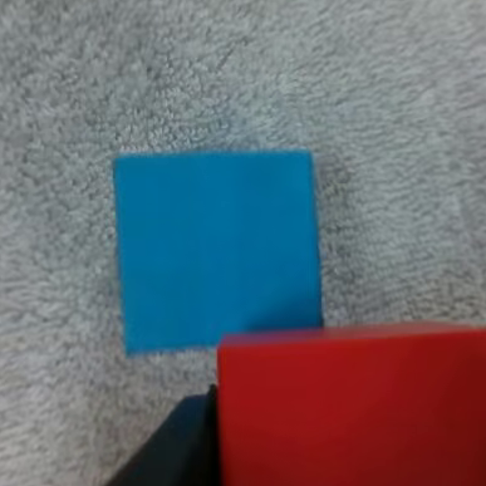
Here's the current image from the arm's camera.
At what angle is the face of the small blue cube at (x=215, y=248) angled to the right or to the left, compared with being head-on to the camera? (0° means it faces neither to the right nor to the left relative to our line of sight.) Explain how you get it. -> Normal (right, down, forward): x=0.08, y=-0.24, z=-0.97
Result: Right by 3 deg.
